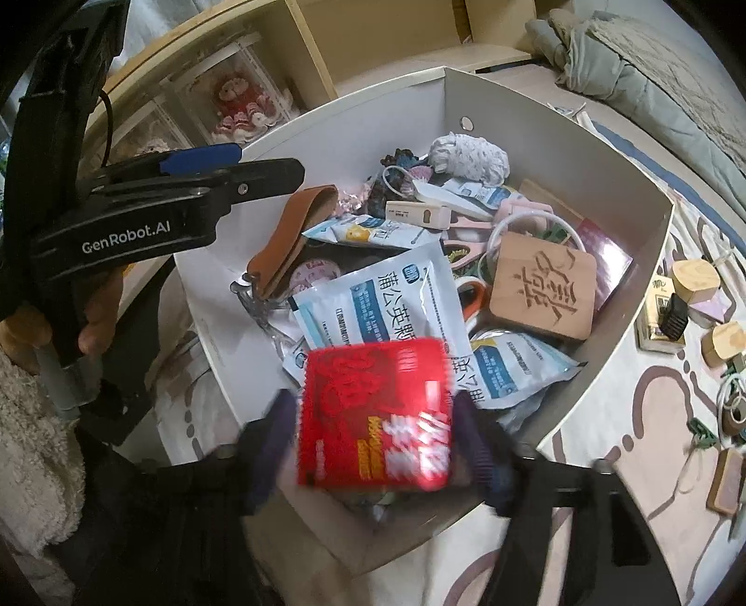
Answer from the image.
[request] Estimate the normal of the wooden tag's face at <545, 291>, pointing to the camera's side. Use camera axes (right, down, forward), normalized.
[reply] x=-0.30, y=-0.25, z=-0.92
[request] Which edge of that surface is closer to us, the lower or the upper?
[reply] the lower edge
